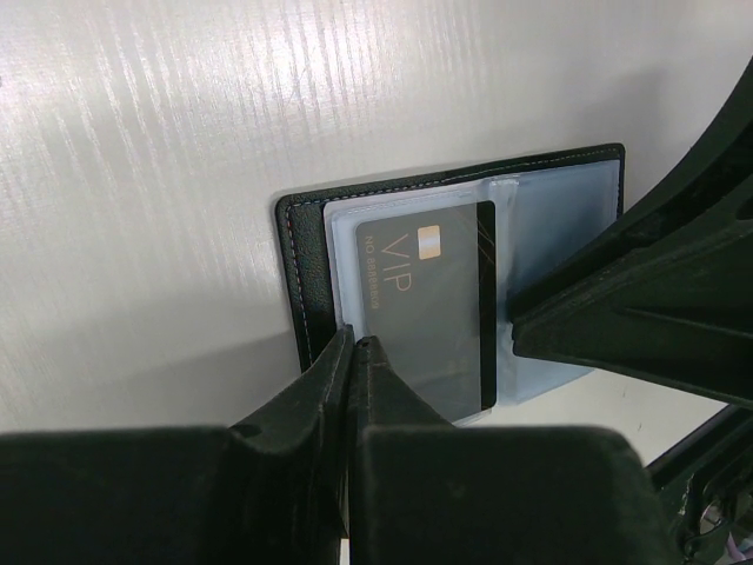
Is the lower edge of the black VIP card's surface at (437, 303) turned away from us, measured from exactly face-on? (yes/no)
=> yes
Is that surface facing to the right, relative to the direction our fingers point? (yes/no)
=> yes
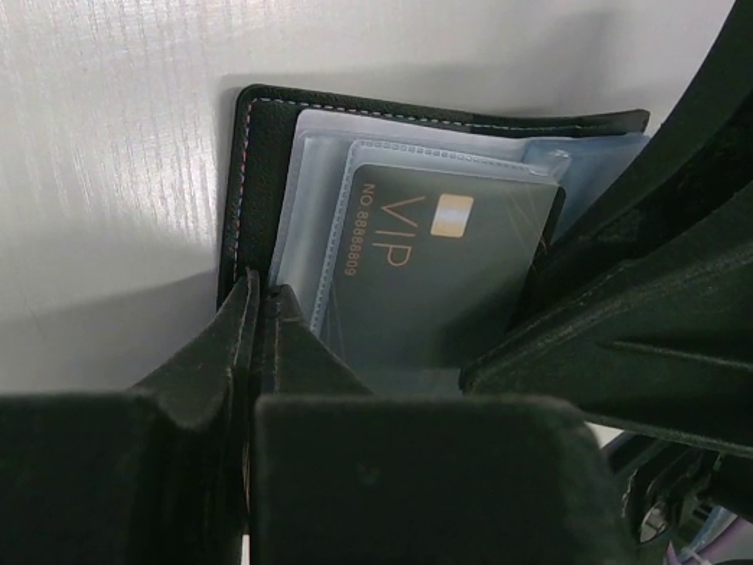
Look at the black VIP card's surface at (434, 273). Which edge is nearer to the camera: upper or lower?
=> the upper edge
